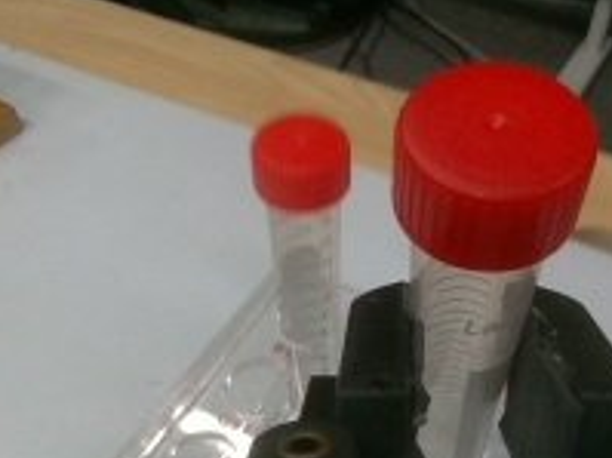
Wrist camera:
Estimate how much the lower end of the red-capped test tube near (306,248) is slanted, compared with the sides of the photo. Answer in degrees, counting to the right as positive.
5
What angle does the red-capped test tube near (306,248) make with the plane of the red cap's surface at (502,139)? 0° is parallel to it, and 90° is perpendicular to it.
77°
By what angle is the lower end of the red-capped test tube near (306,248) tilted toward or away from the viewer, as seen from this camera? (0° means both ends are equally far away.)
away by 47°
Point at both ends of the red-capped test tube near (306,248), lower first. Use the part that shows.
(317,378) and (295,114)
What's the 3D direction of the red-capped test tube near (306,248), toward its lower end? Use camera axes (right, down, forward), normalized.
[0.05, 0.73, 0.68]
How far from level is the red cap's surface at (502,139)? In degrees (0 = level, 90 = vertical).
12°
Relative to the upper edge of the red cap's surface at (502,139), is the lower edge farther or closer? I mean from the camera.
closer
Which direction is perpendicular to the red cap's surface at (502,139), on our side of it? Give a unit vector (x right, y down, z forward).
[-0.13, -0.57, -0.81]
